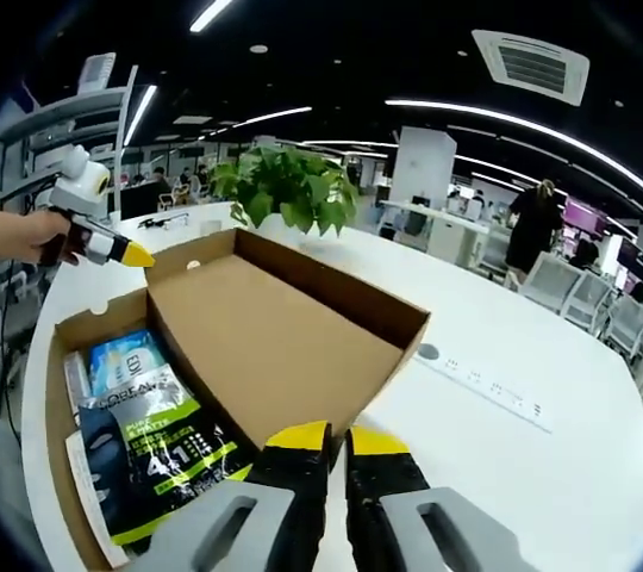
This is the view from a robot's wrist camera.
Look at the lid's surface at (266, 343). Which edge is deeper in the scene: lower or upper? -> upper
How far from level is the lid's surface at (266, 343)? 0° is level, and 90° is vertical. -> 9 degrees
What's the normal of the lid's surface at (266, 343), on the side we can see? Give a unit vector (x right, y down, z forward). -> [0.01, -0.84, -0.54]
